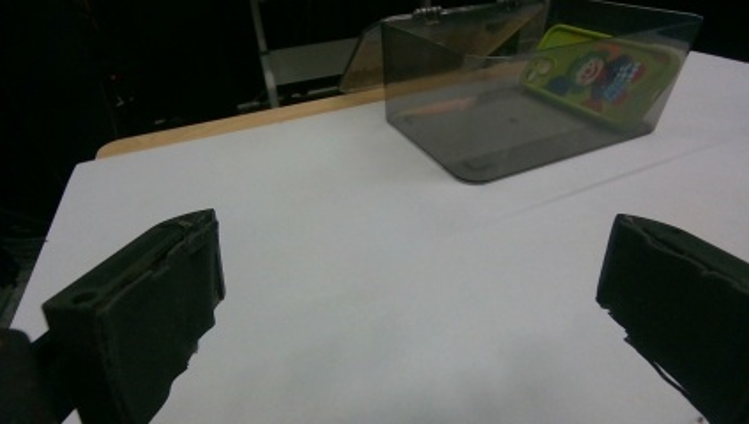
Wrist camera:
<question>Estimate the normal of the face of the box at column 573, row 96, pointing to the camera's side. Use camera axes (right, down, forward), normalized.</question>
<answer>x=0.40, y=0.54, z=-0.74</answer>
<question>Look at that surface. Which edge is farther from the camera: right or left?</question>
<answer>the right edge</answer>
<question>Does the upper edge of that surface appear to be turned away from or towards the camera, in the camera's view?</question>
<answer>towards the camera</answer>
